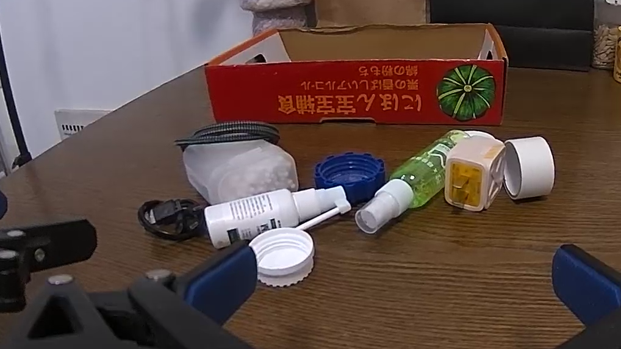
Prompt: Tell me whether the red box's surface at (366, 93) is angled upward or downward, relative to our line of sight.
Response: Down.

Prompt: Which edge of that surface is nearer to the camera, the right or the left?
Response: Right.

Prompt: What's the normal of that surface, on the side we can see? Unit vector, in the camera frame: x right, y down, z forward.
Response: (-0.28, 0.52, -0.81)

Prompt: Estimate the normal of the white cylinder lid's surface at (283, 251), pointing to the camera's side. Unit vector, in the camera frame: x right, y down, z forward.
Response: (-0.15, -0.86, -0.48)

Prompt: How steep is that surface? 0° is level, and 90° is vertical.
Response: 3 degrees.

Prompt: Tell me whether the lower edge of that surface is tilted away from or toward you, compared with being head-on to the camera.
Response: Toward.

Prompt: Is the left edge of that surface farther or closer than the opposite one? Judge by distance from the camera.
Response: Farther.

